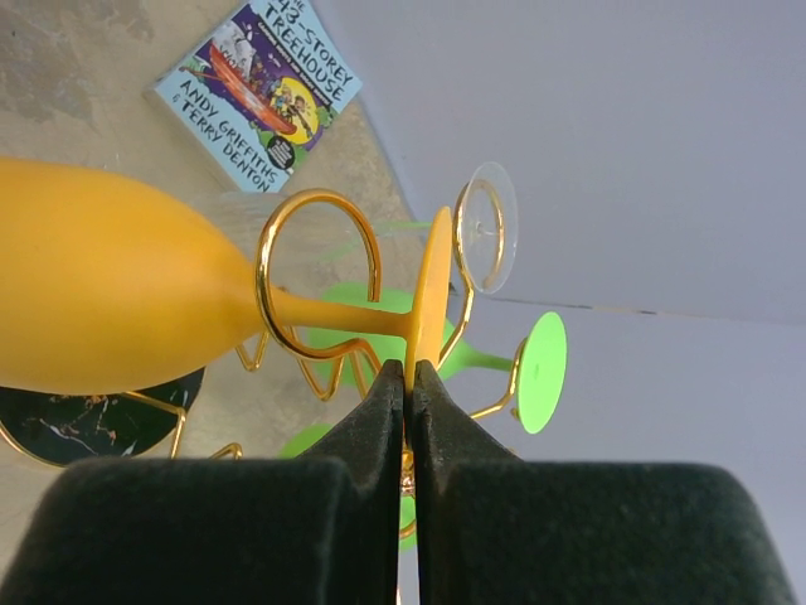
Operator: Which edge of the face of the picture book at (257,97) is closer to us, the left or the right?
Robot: Left.
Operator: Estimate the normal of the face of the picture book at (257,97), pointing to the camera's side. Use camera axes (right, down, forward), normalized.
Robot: (0.79, 0.07, -0.61)
